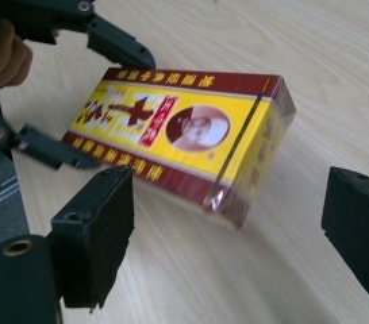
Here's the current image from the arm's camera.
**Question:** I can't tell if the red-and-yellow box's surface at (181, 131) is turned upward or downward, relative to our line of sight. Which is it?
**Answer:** up

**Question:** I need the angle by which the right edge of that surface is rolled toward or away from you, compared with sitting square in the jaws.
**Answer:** 28 deg toward

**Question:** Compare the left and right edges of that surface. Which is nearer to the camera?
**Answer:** right

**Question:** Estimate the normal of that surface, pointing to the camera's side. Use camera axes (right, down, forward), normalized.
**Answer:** (-0.50, -0.44, -0.74)

